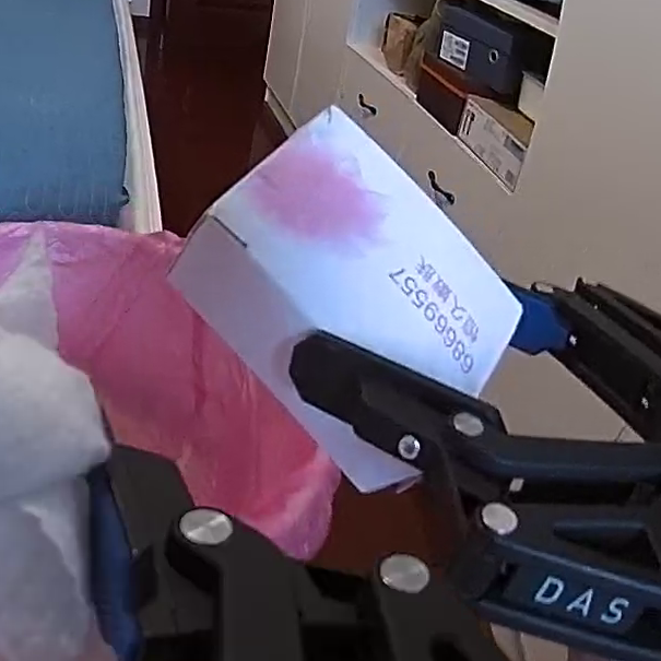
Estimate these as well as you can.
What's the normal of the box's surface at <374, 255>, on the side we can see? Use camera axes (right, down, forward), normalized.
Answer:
x=0.50, y=-0.38, z=-0.78
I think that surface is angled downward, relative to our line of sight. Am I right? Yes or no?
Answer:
No.
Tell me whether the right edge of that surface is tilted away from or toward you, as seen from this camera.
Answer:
Away.
